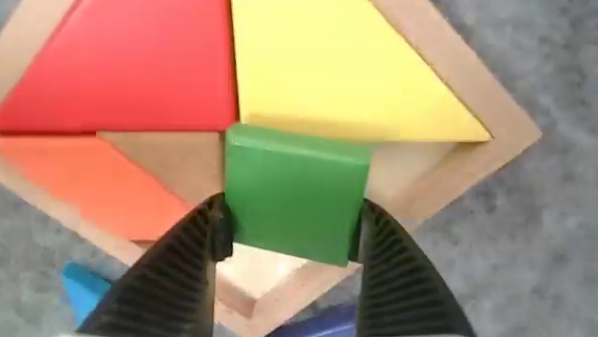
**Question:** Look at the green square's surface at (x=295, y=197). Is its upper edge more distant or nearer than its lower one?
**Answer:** Nearer.

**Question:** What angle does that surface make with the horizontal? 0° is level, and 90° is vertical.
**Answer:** 10°.

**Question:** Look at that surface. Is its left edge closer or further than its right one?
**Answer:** Further.

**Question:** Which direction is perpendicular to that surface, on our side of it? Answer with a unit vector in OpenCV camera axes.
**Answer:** [-0.14, 0.53, -0.84]

